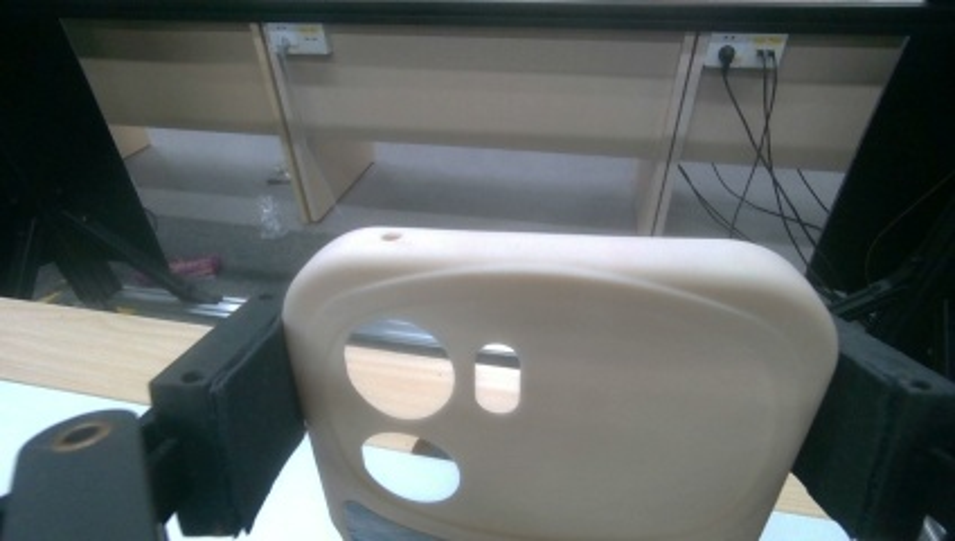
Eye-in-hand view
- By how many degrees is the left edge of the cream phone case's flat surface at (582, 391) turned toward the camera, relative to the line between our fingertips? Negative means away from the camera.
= -10
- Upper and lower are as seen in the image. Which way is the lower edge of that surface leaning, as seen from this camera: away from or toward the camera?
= Away
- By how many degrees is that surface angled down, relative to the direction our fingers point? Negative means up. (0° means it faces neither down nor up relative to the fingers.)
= 4
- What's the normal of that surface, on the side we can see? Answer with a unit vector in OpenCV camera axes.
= x=-0.17, y=0.36, z=-0.92
